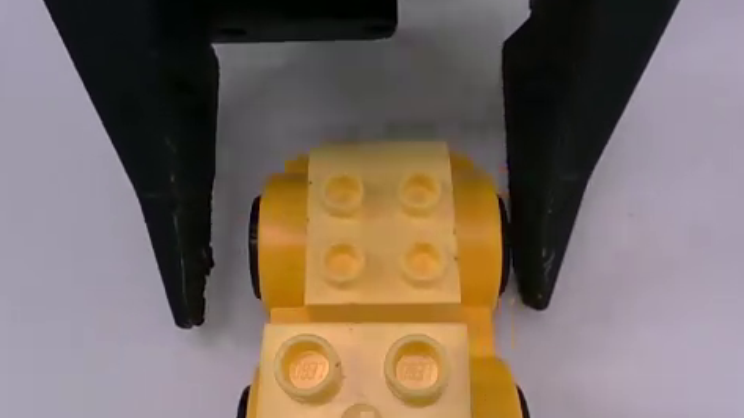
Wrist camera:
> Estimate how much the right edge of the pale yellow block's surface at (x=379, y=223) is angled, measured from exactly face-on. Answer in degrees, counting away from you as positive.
3
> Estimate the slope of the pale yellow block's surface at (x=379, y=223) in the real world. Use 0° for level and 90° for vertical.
2°
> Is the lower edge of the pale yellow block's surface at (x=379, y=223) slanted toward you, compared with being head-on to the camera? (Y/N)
Y
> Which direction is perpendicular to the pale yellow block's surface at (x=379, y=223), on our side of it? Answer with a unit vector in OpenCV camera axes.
[0.04, -0.48, -0.88]
